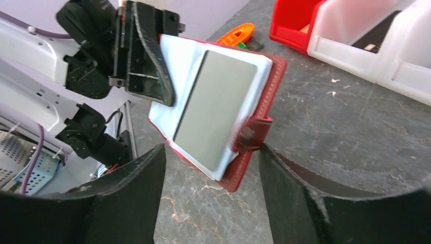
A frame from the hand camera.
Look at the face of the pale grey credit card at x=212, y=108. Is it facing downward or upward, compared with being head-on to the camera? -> Up.
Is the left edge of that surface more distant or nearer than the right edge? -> More distant.
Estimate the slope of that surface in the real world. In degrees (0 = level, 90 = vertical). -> 33°.
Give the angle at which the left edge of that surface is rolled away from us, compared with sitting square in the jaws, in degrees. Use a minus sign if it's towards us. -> 37
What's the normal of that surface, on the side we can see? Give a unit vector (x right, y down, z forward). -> x=-0.60, y=-0.08, z=-0.80
